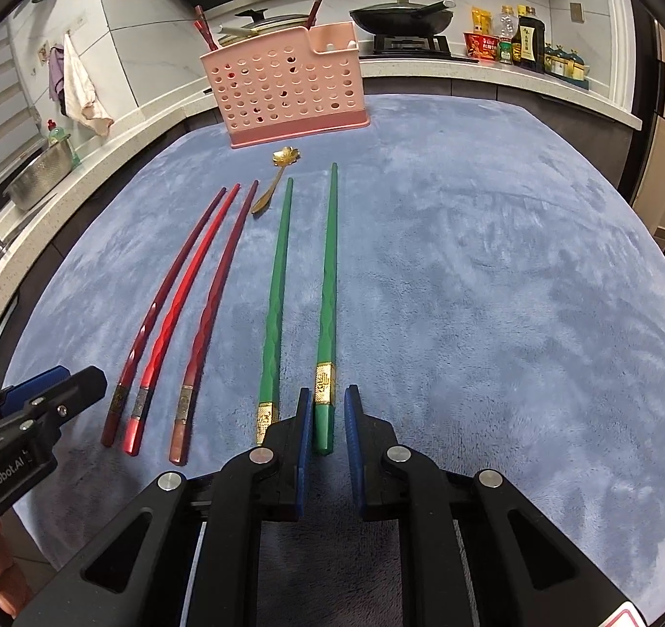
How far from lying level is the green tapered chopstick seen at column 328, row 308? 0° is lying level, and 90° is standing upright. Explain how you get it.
Ends: upper column 334, row 163; lower column 322, row 454
Axis, lower to upper (right, down, forward): x=0.03, y=-0.80, z=0.61
Up: x=-0.16, y=-0.59, z=-0.79
Result: 1°

